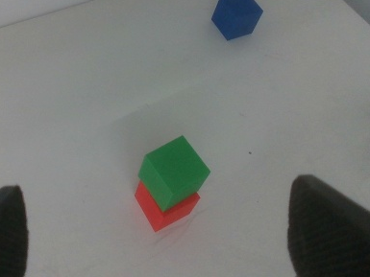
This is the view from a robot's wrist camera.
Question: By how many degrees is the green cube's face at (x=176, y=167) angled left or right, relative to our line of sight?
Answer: 10 degrees right

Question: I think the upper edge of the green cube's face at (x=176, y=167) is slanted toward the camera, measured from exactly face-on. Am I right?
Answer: no

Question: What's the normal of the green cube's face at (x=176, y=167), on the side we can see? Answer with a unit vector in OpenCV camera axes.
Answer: [0.18, -0.43, -0.89]

